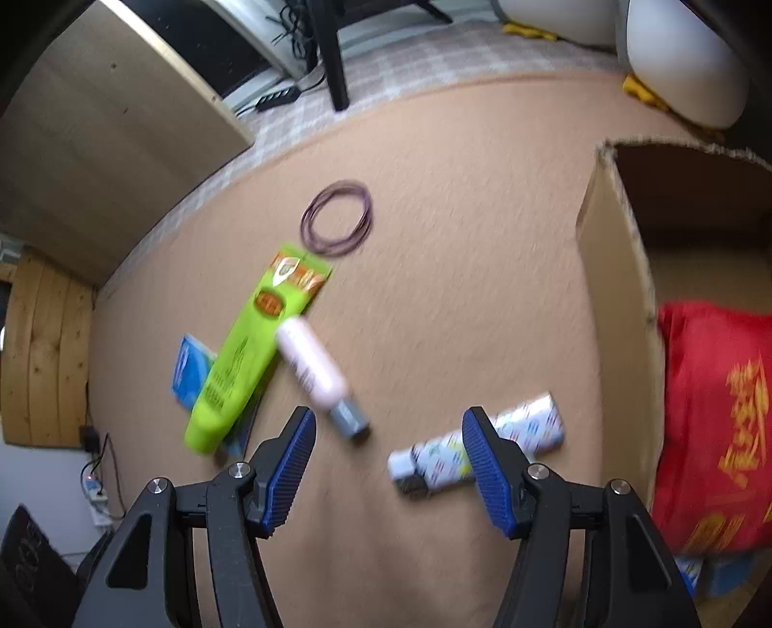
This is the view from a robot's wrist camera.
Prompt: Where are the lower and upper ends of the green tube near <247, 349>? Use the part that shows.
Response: <197, 452> and <308, 251>

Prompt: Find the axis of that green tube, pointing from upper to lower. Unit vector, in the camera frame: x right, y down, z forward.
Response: [-0.51, 0.84, -0.16]

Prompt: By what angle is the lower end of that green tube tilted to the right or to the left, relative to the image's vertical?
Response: 29° left

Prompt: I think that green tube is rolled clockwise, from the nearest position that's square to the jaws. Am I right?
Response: yes

